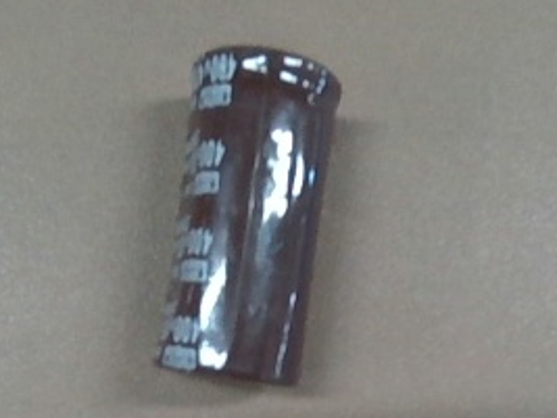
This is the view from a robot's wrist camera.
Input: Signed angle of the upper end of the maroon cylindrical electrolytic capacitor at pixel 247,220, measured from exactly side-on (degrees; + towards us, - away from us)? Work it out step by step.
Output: Ends: upper 270,49; lower 226,377
Axis, lower to upper (right, down, forward): (0.14, -0.97, 0.21)
Result: -12
